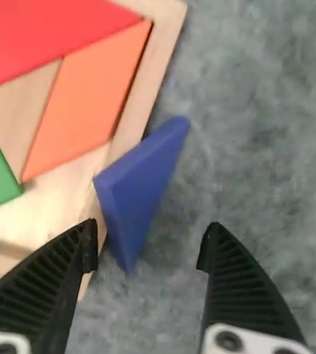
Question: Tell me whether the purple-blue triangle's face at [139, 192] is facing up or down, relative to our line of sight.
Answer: down

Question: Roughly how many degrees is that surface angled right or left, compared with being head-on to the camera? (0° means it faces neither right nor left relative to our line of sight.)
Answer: 47° right

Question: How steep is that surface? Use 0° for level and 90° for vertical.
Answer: 36°

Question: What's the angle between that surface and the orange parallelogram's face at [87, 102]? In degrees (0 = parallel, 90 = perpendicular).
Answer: 38°

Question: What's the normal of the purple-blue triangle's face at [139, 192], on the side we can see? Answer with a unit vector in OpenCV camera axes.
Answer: (0.72, 0.31, -0.62)

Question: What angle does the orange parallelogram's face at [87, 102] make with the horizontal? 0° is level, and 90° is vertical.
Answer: 3°

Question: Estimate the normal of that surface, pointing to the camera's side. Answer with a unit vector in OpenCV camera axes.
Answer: (0.20, 0.12, -0.97)

